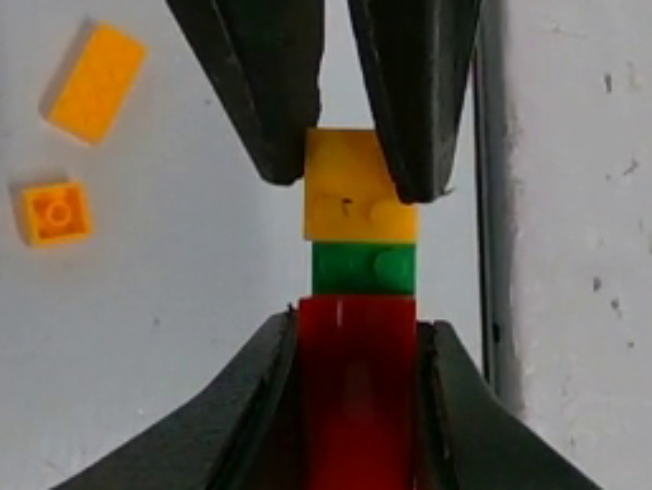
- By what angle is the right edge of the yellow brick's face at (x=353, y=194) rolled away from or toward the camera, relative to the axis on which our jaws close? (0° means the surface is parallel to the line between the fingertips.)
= Away from the camera by 1°.
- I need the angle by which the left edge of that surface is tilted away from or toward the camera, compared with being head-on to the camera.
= Away from the camera by 2°.
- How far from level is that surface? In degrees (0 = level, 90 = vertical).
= 31°.
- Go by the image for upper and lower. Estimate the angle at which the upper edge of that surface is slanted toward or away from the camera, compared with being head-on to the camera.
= Toward the camera by 2°.
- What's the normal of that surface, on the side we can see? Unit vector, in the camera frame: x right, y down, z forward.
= [-0.06, 0.09, -0.99]
